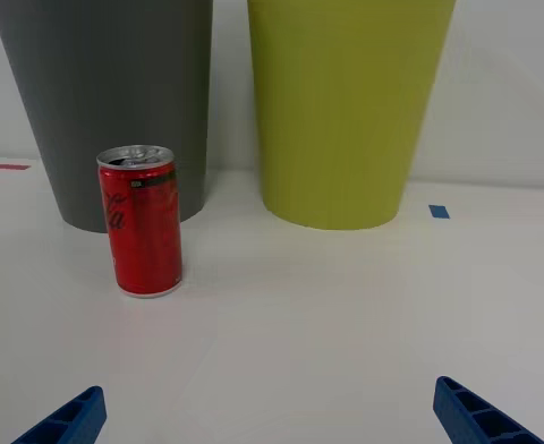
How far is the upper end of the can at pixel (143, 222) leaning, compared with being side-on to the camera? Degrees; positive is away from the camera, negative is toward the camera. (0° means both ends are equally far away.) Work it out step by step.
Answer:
Ends: upper (136, 145); lower (150, 296)
Axis, lower to upper (right, down, forward): (0.05, -0.92, -0.39)
Result: -23
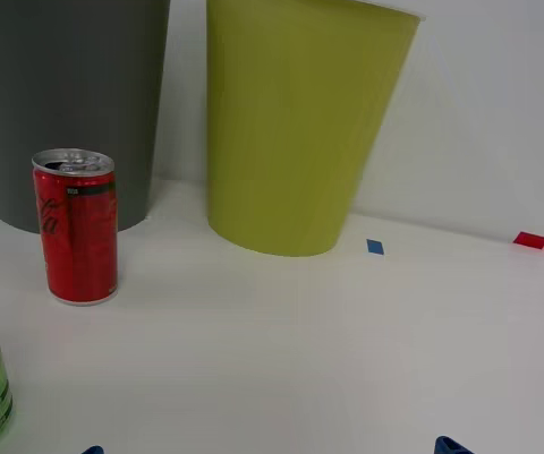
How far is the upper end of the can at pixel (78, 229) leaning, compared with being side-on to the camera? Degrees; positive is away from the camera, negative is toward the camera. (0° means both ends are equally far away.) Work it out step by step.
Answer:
Ends: upper (69, 148); lower (86, 304)
Axis, lower to upper (right, down, forward): (0.14, -0.92, -0.37)
Result: -24
